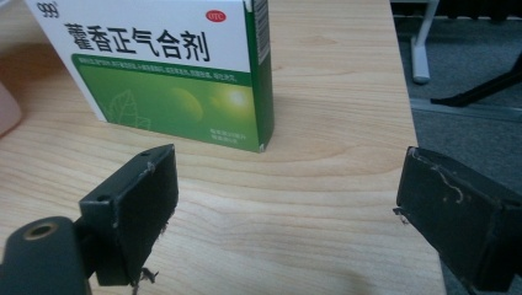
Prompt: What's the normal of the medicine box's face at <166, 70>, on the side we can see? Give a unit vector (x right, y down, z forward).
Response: [-0.33, 0.66, -0.67]

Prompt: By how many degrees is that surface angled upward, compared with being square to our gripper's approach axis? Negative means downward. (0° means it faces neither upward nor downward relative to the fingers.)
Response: -28

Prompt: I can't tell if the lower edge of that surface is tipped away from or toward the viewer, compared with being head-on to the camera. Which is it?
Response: away from the viewer

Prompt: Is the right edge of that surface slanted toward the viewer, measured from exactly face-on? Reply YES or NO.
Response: YES

